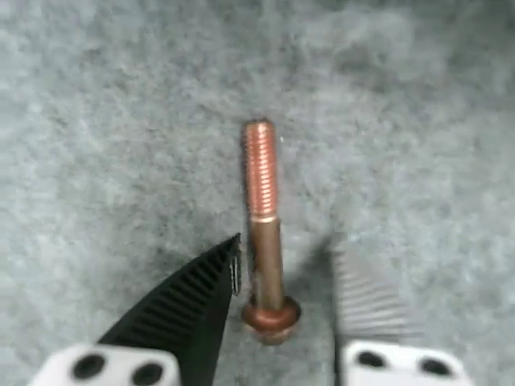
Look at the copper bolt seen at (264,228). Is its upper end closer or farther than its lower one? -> closer
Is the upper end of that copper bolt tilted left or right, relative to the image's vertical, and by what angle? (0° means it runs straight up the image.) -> left by 4 deg
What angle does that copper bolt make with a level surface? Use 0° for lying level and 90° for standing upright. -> 3 deg
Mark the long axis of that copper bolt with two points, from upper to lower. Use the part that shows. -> (258,120) and (272,344)
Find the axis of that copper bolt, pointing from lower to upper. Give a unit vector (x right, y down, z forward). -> [-0.06, -0.94, -0.34]
